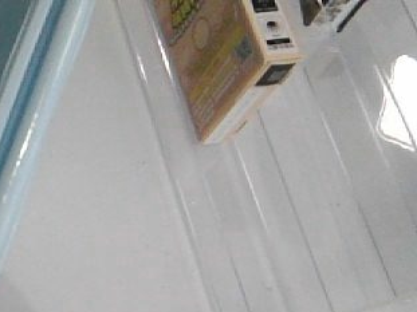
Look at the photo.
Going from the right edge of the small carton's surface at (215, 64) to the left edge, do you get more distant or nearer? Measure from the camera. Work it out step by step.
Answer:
Normal (right, down, forward): [-0.85, 0.10, -0.52]
Result: More distant.
